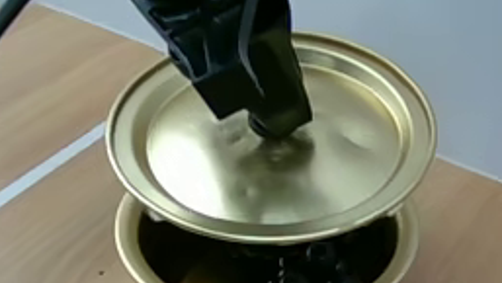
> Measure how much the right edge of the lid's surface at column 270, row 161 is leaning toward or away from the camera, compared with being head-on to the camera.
1° toward.
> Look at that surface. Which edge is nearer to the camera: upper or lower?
Lower.
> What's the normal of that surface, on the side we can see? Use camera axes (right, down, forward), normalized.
[-0.02, -0.75, -0.66]
